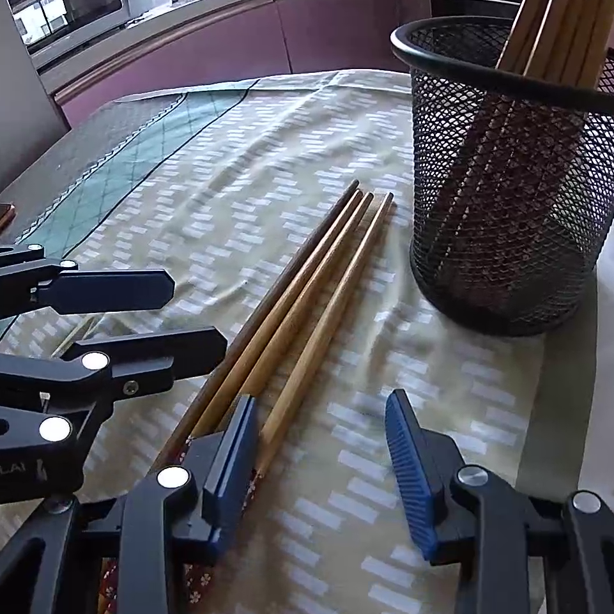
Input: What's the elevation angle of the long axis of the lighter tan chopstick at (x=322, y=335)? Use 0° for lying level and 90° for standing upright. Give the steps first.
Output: Ends: upper (x=392, y=194); lower (x=250, y=476)
Axis, lower to upper (right, down, forward): (0.42, -0.76, 0.51)
Up: (-0.18, -0.61, -0.77)
Result: 0 degrees
